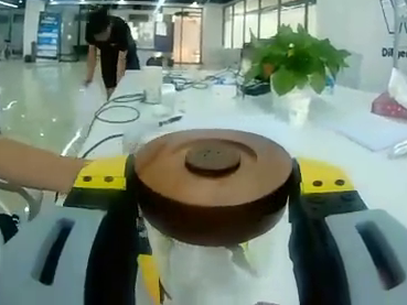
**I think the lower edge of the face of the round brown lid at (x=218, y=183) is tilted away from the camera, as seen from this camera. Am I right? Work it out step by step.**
Normal (right, down, forward): (0.02, -0.80, -0.60)
Result: nope

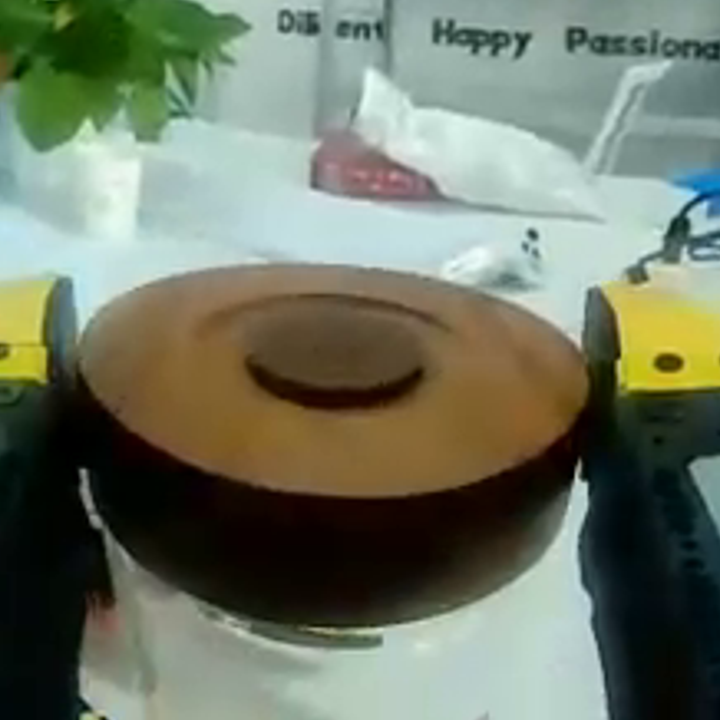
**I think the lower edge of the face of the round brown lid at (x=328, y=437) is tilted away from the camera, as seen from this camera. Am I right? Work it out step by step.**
Normal (right, down, forward): (0.05, -0.81, -0.58)
Result: nope

